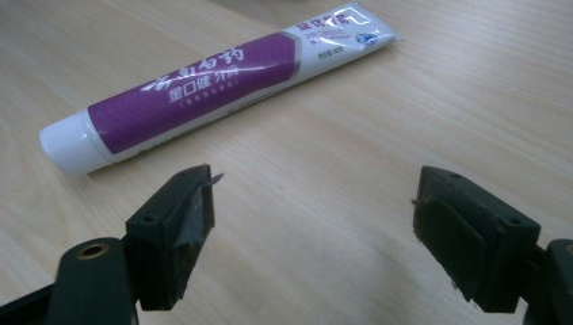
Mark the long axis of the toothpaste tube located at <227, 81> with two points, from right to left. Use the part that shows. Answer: <390, 11> and <50, 159>
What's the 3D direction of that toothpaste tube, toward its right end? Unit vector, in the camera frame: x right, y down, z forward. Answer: x=0.84, y=-0.46, z=0.27
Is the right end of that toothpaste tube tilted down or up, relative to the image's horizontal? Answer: up
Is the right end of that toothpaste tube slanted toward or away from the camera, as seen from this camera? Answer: away
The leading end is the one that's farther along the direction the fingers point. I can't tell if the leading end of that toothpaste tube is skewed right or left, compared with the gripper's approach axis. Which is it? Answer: right
